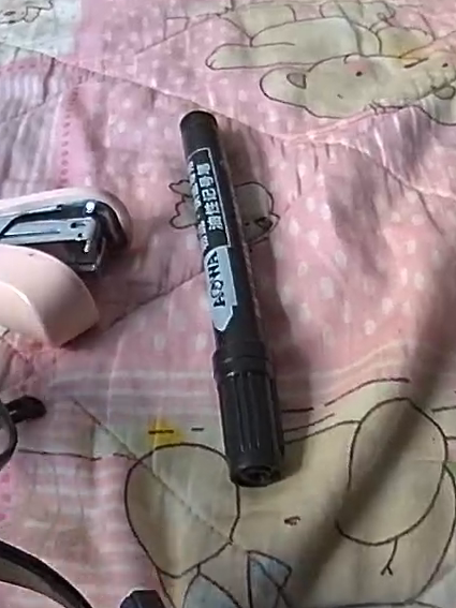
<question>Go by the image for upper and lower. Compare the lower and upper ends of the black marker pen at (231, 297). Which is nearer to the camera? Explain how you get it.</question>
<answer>Ends: upper (190, 112); lower (256, 486)
Axis, lower to upper (right, down, forward): x=-0.12, y=-0.78, z=0.61
Result: Lower.</answer>
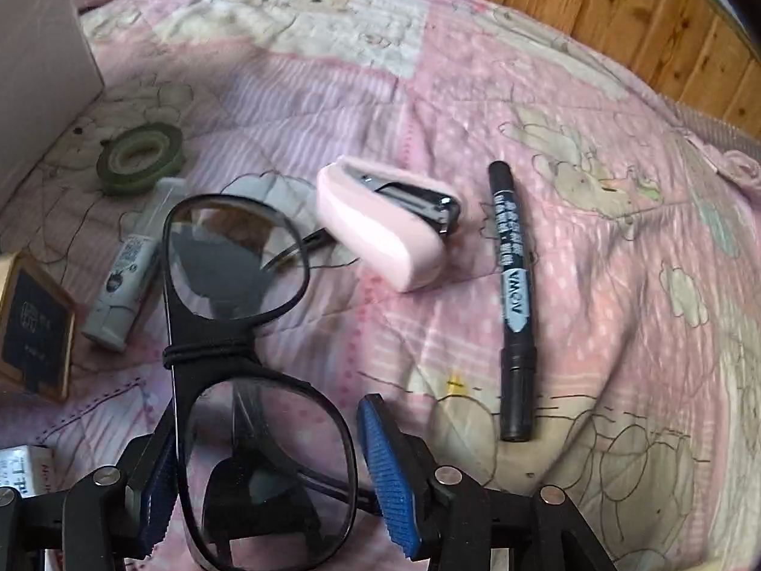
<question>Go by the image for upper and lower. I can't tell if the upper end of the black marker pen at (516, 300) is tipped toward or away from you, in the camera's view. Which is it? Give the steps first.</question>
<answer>Ends: upper (496, 161); lower (513, 441)
Axis, lower to upper (right, down, forward): x=0.11, y=-0.86, z=0.49
Result: Away.</answer>
